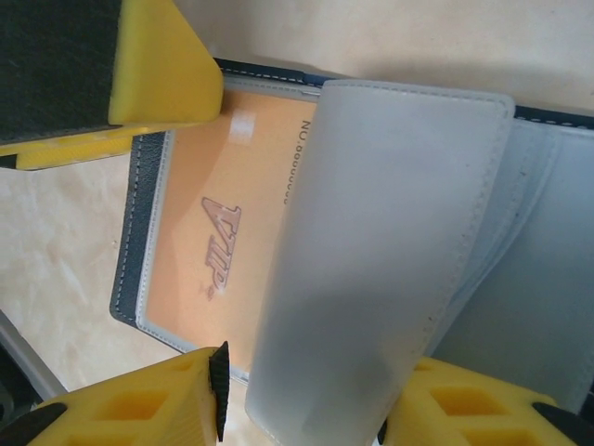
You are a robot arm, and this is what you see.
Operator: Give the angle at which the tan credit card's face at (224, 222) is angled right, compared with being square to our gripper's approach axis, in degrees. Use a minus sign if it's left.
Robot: -28
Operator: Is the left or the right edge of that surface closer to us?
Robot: the right edge
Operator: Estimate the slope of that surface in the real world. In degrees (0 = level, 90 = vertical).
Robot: 3 degrees
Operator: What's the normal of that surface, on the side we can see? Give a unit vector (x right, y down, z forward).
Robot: (-0.45, 0.08, -0.89)
